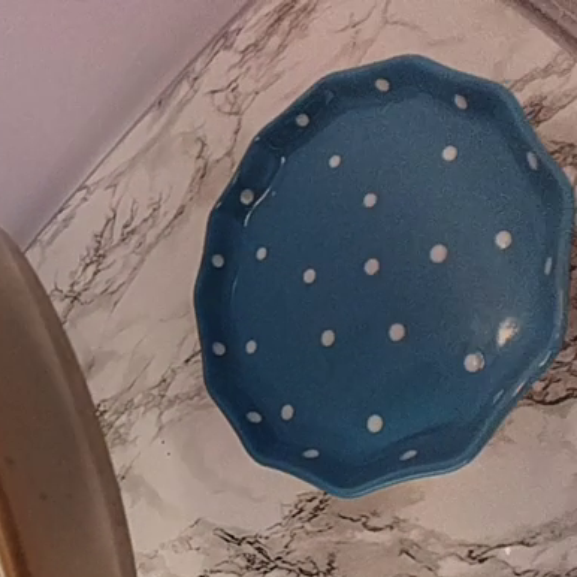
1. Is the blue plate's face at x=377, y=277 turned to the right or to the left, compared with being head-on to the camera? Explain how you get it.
Normal (right, down, forward): (-0.61, -0.25, -0.75)
Result: Left
